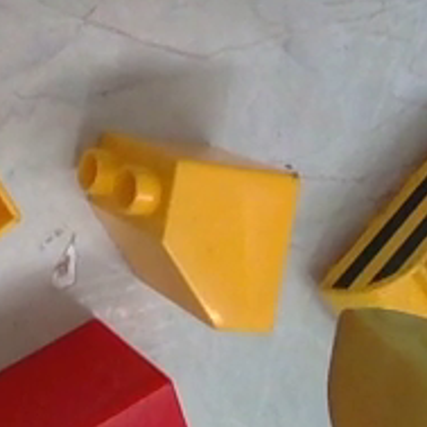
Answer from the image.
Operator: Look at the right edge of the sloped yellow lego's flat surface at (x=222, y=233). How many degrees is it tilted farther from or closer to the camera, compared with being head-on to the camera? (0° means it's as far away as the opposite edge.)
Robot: Farther from the camera by 34°.
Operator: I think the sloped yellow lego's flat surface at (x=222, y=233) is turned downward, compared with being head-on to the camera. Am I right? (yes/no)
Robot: Yes.
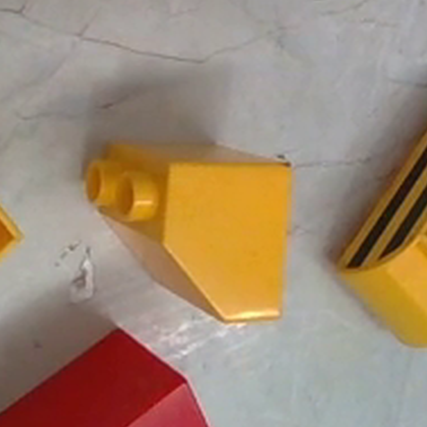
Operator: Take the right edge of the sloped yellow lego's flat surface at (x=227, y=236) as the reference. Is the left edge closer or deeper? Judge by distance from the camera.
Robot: Closer.
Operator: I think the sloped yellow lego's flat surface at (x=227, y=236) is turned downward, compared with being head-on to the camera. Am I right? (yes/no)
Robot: Yes.
